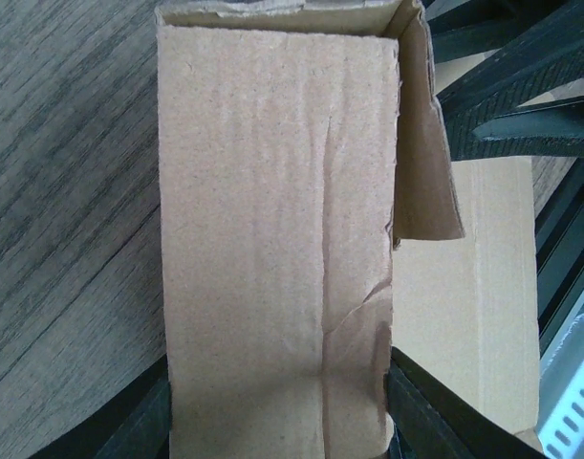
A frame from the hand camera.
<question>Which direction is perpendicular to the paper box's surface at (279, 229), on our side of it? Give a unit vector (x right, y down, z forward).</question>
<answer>x=0.17, y=0.03, z=-0.99</answer>
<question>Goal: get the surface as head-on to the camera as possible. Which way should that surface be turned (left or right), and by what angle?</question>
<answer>Turn it left by 8 degrees.</answer>
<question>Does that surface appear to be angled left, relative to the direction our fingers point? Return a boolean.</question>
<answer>False</answer>
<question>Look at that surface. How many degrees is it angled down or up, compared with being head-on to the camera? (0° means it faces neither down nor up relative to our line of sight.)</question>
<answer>Down by 2 degrees.</answer>
